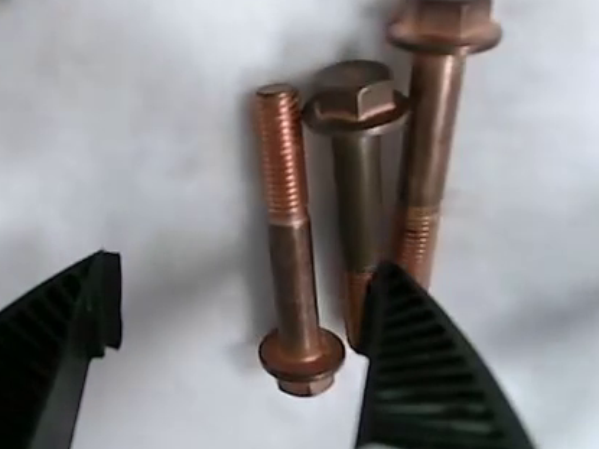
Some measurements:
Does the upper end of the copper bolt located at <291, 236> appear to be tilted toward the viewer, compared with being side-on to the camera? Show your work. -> Ends: upper <275, 84>; lower <307, 396>
Axis, lower to upper (right, down, forward): [-0.07, -0.89, -0.45]
Result: Yes
